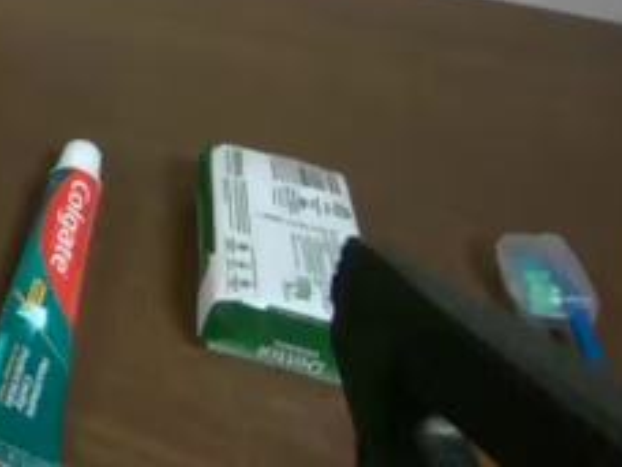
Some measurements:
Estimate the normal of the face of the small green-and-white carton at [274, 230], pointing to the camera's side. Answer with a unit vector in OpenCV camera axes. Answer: (0.29, -0.74, -0.61)
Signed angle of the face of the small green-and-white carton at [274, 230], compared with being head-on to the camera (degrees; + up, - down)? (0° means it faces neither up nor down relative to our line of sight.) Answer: 50
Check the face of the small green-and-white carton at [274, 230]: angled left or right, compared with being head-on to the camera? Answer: right
